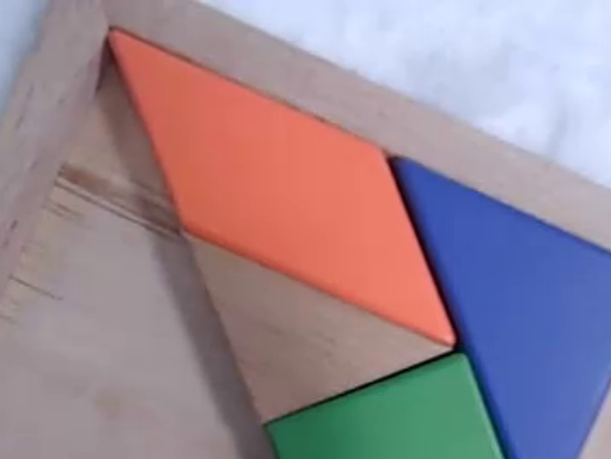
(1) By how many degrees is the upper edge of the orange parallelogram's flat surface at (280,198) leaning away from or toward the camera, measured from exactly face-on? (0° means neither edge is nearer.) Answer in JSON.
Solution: {"direction": "away", "degrees": 13}
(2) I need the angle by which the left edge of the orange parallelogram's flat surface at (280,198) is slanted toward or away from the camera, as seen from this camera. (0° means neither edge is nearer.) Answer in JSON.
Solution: {"direction": "none", "degrees": 0}
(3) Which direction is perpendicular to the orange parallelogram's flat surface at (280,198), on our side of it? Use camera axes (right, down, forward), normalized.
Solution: (0.03, -0.19, -0.98)
